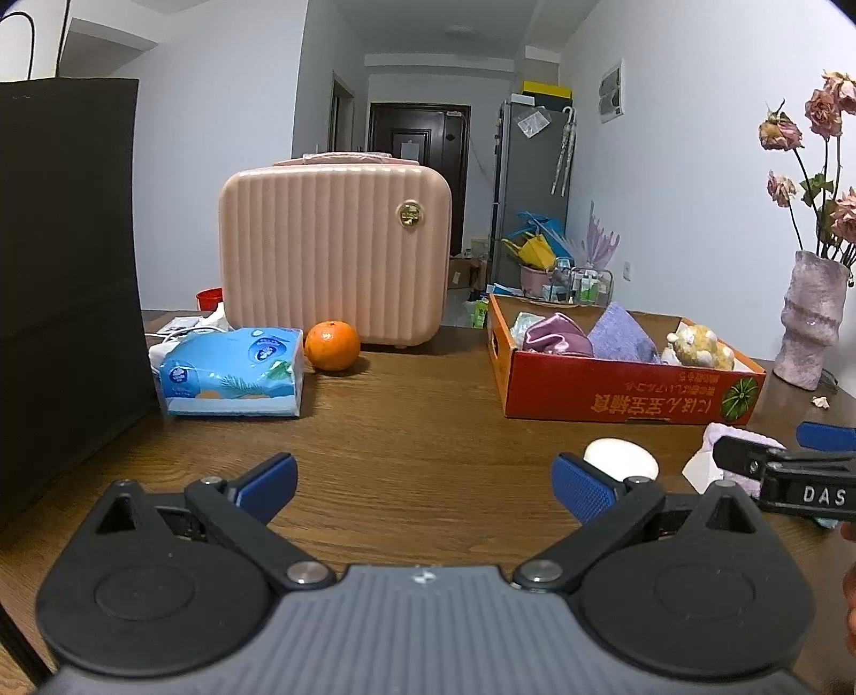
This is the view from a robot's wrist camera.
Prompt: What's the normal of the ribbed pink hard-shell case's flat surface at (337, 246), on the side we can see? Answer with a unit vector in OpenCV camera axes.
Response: (-0.02, 0.35, -0.94)

